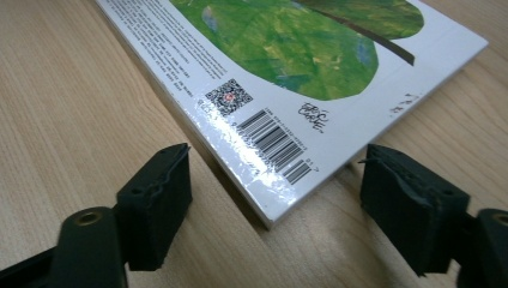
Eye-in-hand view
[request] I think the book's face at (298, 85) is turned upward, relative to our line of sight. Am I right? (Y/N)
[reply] Y
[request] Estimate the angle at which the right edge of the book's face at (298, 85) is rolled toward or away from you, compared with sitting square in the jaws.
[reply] toward by 2°
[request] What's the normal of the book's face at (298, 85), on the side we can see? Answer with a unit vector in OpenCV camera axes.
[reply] (-0.02, -0.41, -0.91)
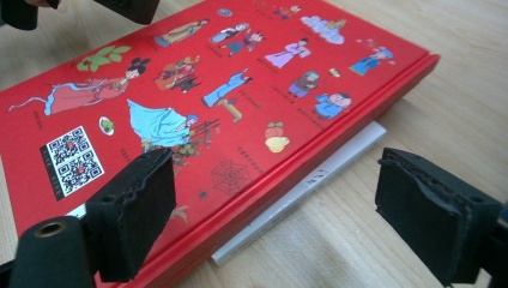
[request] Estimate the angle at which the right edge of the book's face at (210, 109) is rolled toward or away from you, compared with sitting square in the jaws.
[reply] toward by 4°
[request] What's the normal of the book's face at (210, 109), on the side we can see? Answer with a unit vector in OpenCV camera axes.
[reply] (-0.06, -0.54, -0.84)
